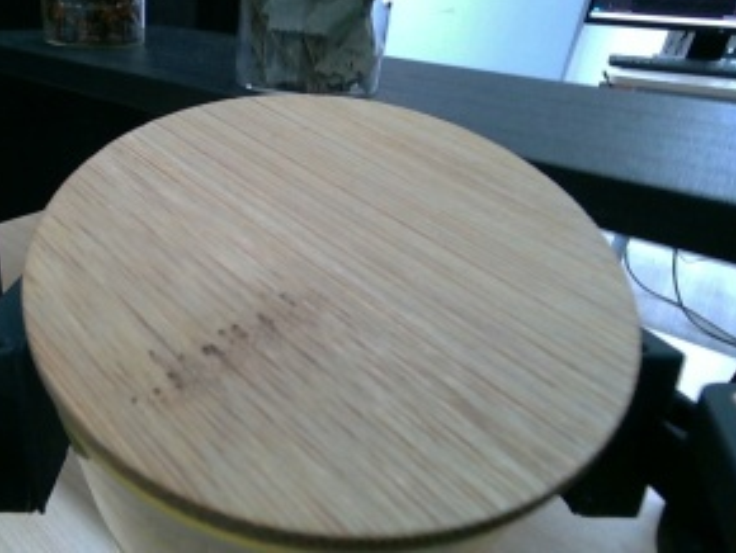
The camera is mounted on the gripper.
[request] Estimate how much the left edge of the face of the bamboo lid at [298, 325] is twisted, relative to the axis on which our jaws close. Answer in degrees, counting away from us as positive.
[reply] 1
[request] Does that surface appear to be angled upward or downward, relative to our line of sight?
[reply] upward
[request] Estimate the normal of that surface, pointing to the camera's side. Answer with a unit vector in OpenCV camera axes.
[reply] x=0.15, y=-0.70, z=-0.70
